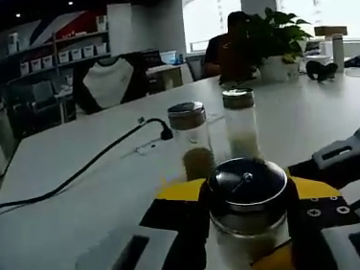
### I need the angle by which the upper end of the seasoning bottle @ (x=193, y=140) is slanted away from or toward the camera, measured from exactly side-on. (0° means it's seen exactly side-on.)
24° toward the camera

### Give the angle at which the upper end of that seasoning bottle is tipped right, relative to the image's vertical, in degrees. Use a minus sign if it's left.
-13

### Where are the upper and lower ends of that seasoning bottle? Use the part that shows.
(x=185, y=102) and (x=202, y=178)

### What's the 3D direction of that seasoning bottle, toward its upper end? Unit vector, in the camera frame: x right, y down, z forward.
x=-0.21, y=-0.91, z=-0.36

